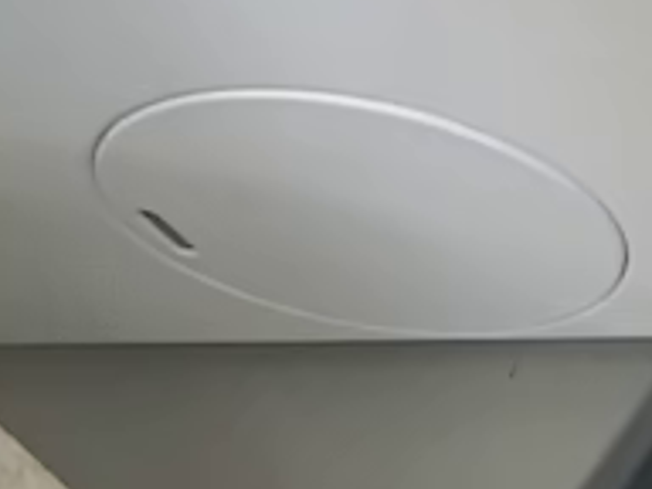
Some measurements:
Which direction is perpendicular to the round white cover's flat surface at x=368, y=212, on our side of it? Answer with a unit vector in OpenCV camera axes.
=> (-0.22, 0.88, -0.42)
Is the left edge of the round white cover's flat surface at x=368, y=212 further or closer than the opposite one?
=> Further.
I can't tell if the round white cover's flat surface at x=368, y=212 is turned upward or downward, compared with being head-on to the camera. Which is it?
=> Down.
